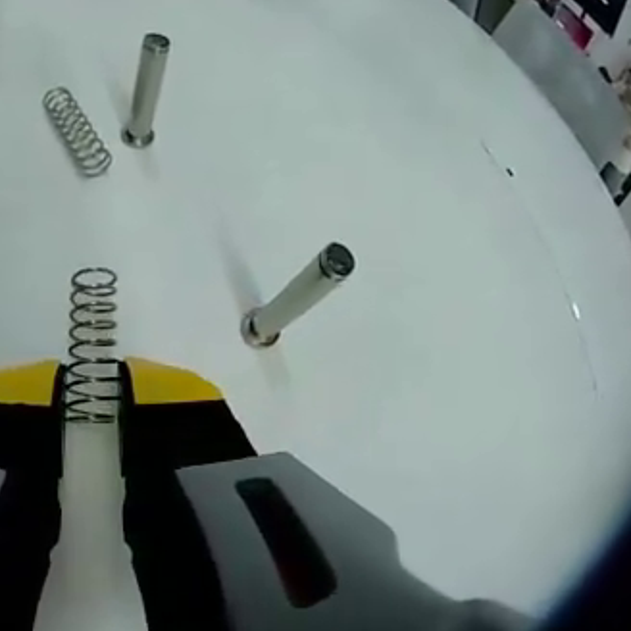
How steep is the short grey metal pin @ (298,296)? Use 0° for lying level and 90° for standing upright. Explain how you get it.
Ends: left (245,340); right (348,250)
Axis, right to left (right, down, forward): [-0.51, 0.35, 0.78]
Up: [0.52, -0.37, -0.77]
Result: 89 degrees.
